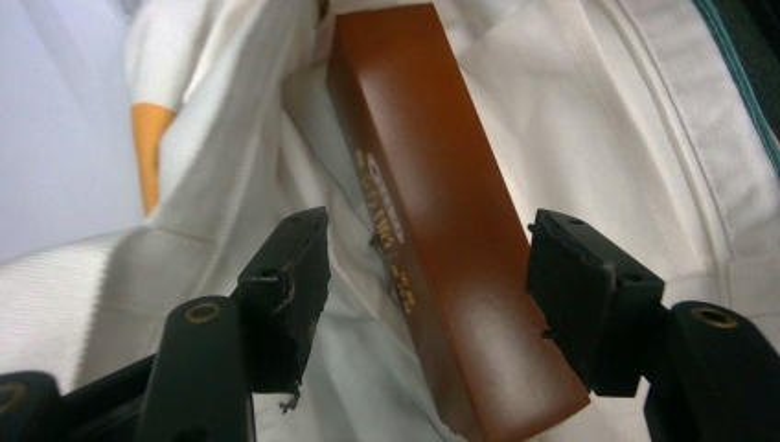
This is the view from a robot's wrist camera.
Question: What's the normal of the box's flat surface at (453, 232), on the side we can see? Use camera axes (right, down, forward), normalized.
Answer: [0.19, -0.17, -0.97]

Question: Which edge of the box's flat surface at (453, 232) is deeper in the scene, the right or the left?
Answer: the right edge

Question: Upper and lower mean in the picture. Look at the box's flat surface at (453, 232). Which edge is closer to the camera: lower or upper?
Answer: the lower edge

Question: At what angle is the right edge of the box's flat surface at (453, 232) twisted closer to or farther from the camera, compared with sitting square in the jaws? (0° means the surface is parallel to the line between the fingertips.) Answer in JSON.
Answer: {"direction": "farther", "degrees": 10}

